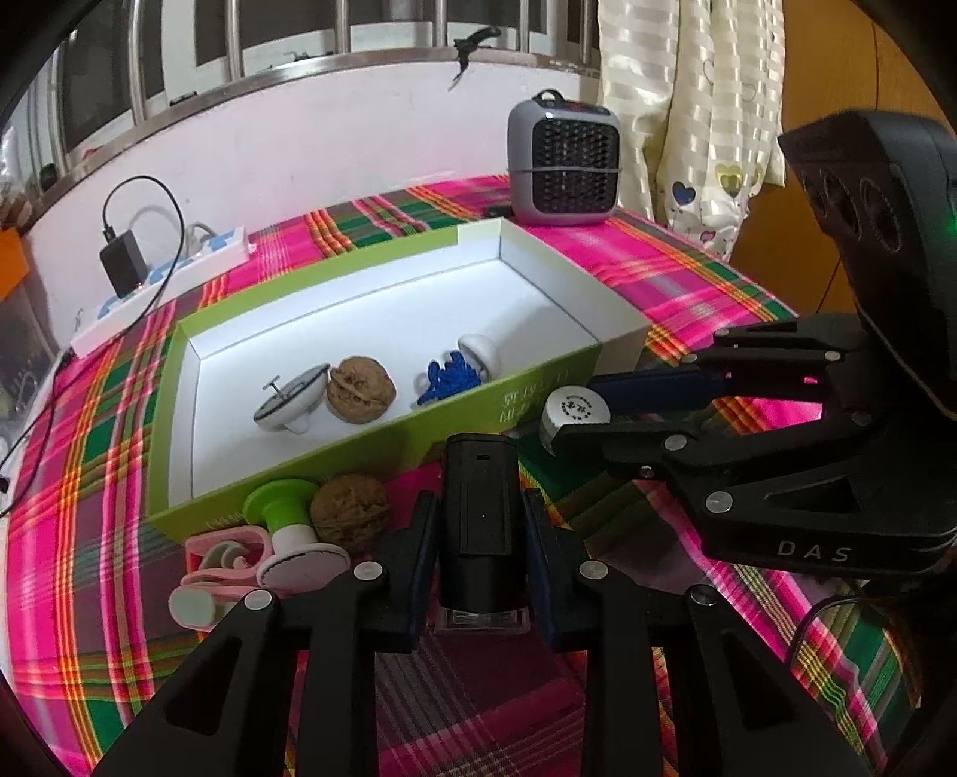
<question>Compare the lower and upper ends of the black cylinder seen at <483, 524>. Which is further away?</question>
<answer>upper</answer>
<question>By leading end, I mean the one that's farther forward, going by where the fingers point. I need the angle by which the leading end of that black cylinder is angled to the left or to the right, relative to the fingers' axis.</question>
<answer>right by 1 degree</answer>
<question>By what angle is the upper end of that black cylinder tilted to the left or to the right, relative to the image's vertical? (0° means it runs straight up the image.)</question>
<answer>right by 1 degree</answer>
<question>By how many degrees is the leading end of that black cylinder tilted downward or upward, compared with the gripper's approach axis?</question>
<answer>up by 36 degrees</answer>
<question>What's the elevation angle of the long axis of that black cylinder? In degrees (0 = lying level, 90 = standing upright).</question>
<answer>3 degrees</answer>
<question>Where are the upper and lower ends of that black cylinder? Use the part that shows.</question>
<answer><484, 433> and <482, 616></answer>
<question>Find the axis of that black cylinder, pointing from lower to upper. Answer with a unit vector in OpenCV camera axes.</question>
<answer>x=0.02, y=-0.75, z=0.66</answer>
